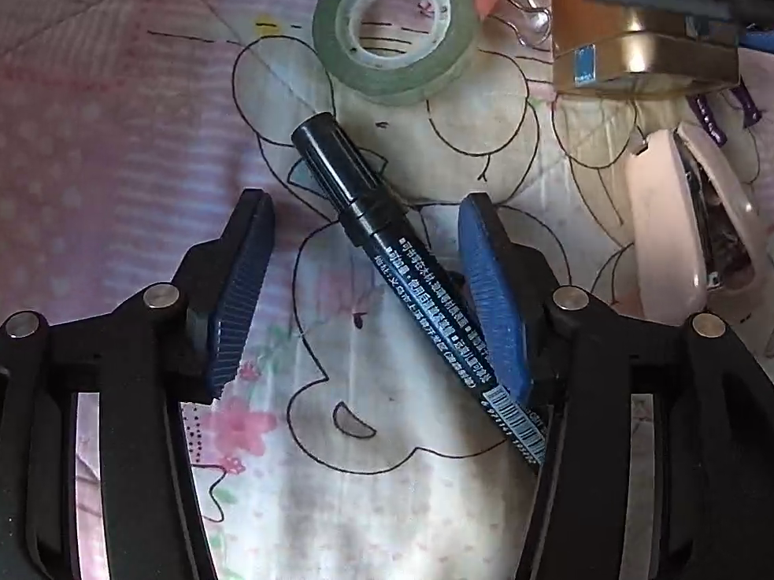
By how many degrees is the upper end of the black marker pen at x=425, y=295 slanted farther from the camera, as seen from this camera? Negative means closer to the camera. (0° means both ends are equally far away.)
-5
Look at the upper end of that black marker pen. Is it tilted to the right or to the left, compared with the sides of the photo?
Left.
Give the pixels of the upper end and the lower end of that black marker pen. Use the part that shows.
x=310, y=117 and x=546, y=463
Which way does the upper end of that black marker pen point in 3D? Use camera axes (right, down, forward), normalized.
x=-0.54, y=-0.84, z=-0.02
